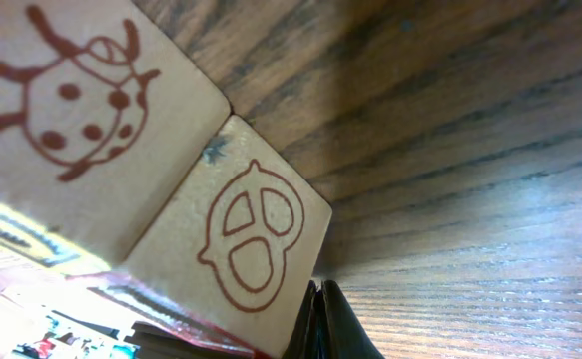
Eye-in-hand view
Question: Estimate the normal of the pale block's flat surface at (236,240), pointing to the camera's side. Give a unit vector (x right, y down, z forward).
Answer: [0.65, -0.15, -0.75]

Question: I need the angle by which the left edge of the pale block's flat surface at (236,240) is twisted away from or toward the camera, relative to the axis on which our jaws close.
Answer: 45 deg toward

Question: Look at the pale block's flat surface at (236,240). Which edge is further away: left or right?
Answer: Right

